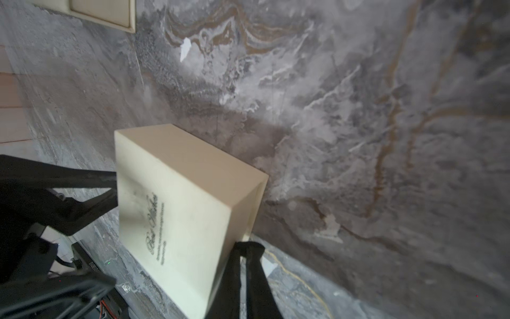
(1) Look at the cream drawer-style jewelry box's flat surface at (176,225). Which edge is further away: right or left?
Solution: left
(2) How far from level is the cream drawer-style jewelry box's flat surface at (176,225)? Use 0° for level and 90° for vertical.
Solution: 2 deg
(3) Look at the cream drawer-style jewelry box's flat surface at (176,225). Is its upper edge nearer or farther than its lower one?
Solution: nearer
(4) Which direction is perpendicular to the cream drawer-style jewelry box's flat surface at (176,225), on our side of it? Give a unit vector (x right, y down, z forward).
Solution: [-0.45, 0.22, -0.87]
